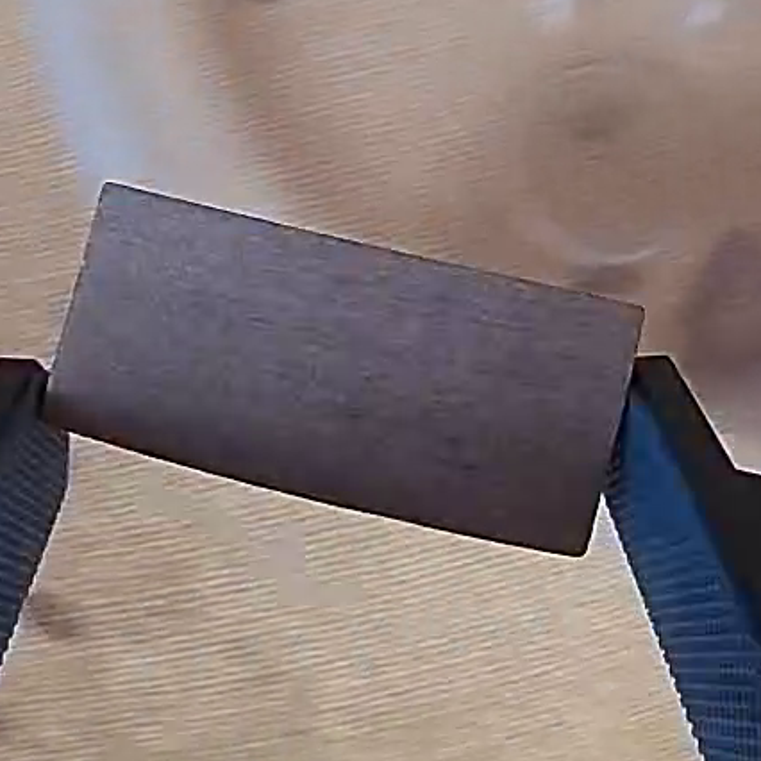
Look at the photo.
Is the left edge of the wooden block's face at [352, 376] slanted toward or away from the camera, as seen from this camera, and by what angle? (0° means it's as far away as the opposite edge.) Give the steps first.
Normal (right, down, forward): (-0.01, 0.02, -1.00)
Result: away from the camera by 2°
